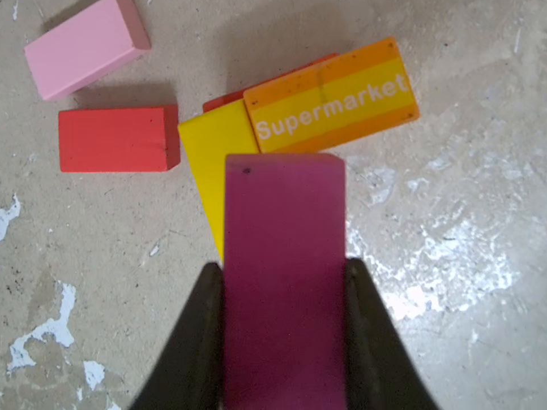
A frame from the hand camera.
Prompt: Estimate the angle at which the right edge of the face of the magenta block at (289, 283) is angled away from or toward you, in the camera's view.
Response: Away by 2 degrees.

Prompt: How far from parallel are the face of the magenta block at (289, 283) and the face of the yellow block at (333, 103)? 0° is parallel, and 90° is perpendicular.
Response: 19 degrees.

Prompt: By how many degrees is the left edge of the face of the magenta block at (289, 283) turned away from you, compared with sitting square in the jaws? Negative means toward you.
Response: 0

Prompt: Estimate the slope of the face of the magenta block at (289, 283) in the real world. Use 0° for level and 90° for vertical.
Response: 18 degrees.

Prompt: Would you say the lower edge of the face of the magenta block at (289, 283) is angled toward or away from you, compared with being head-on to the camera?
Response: Away.

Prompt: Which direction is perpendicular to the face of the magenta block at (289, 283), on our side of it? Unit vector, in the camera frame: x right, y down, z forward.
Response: x=0.00, y=0.11, z=-0.99

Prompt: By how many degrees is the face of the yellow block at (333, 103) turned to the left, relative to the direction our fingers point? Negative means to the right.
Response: 14

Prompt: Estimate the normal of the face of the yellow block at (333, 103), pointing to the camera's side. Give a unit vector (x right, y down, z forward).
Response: x=-0.22, y=0.34, z=-0.91

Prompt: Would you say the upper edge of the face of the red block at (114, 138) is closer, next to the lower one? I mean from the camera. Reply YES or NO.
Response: YES

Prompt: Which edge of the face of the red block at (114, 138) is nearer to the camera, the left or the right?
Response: Right.

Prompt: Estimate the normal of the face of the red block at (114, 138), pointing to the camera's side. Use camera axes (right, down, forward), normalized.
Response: x=-0.21, y=0.33, z=-0.92

